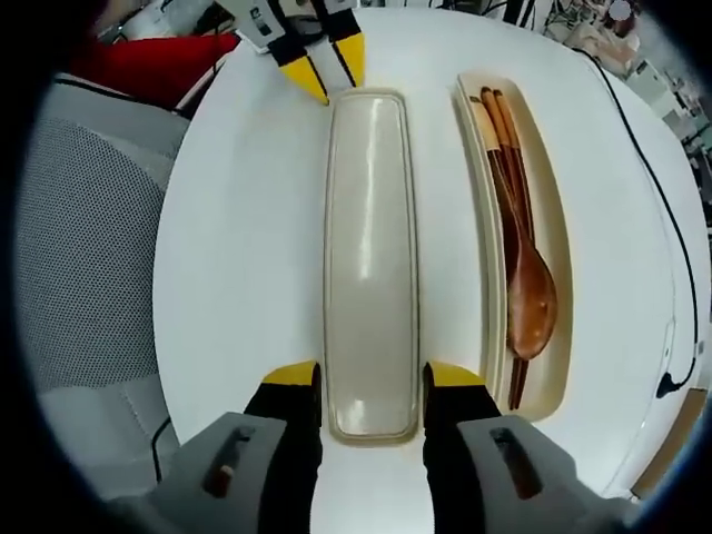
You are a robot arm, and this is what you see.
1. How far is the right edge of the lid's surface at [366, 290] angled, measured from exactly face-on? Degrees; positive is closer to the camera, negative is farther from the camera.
4
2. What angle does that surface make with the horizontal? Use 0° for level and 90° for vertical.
3°
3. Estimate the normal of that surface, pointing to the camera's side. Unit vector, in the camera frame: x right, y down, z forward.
x=-0.12, y=-0.13, z=-0.98
